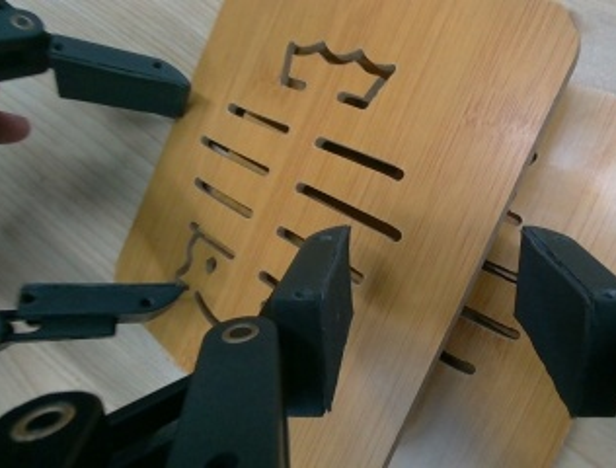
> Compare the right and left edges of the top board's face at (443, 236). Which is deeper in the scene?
left
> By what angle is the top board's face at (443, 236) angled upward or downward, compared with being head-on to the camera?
up by 6 degrees
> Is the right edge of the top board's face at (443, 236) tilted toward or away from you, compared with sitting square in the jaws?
toward
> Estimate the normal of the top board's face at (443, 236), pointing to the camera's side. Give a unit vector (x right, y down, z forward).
[-0.61, -0.11, -0.78]
